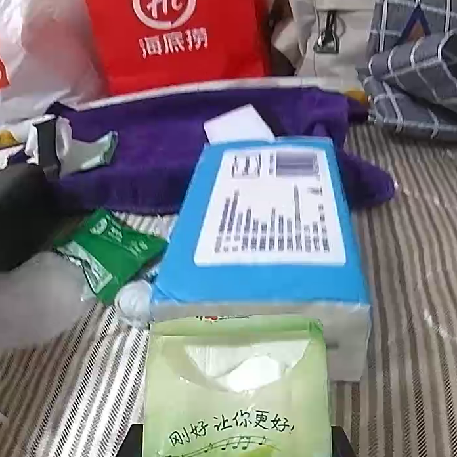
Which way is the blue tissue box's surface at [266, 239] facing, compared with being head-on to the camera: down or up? Up.
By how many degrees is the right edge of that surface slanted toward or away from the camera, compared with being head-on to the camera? 5 degrees toward the camera.
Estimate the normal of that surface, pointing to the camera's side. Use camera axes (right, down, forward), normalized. (-0.11, -0.81, -0.57)
